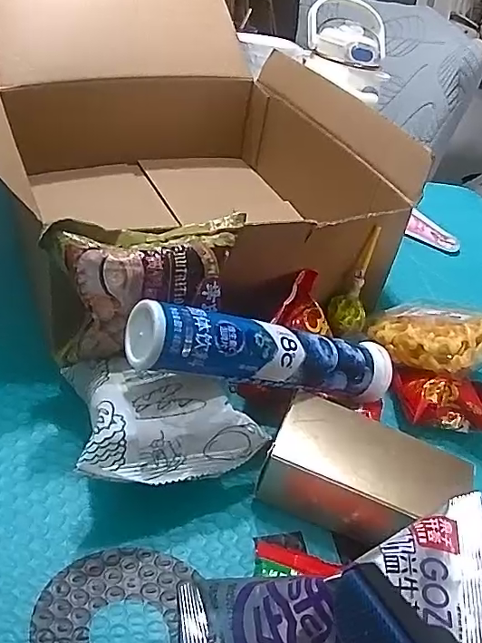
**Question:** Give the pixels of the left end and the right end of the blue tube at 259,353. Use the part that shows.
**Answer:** 126,331 and 391,377

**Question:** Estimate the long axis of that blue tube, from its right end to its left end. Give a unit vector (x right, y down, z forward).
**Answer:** (-0.78, -0.15, -0.60)

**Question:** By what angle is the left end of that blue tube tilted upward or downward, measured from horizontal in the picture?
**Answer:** 10° up

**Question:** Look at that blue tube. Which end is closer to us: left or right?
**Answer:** left

